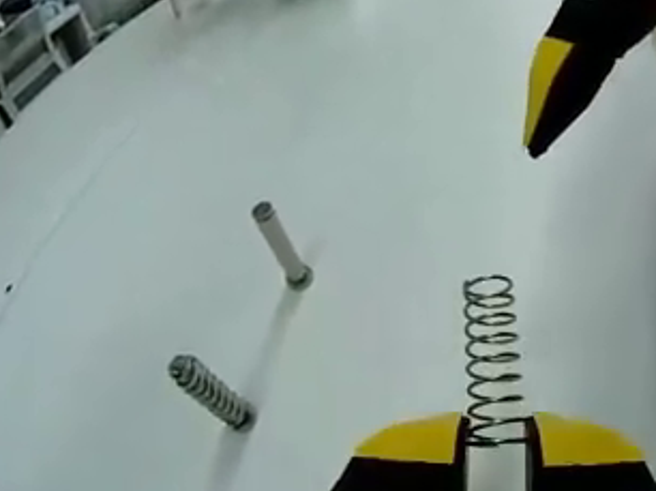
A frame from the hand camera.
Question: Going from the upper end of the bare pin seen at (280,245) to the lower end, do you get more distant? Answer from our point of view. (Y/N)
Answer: Y

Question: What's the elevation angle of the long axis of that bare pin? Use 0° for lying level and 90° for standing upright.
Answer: 89 degrees.

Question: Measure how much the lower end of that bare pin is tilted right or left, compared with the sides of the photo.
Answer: 30 degrees right.

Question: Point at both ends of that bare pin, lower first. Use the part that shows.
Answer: (305,286) and (257,202)

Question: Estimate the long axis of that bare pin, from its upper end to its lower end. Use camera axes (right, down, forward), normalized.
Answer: x=0.31, y=0.64, z=0.71

